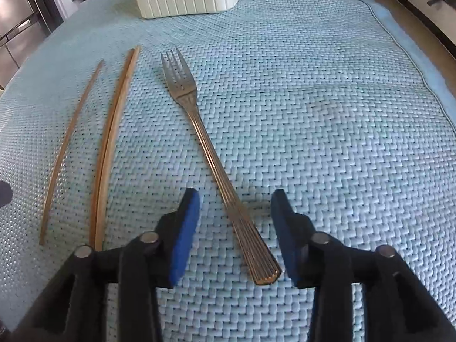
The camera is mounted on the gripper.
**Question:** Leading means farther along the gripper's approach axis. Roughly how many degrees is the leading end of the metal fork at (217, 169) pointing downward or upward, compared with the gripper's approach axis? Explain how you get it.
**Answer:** Ends: upper (168, 51); lower (271, 283)
Axis, lower to upper (right, down, forward): x=-0.38, y=-0.80, z=0.47
Fingers: x=0.02, y=-0.41, z=0.91
Result: 36 degrees upward

